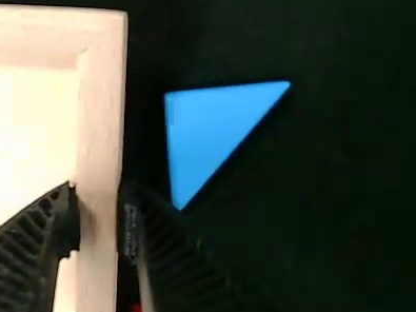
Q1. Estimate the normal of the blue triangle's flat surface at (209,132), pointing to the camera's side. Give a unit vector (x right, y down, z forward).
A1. x=0.07, y=0.26, z=-0.96

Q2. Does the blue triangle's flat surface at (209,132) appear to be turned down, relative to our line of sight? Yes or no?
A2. yes

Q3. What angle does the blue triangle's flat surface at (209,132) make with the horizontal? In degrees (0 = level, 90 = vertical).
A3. 5°

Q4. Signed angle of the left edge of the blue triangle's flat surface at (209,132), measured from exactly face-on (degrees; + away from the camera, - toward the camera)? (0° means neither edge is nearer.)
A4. -4

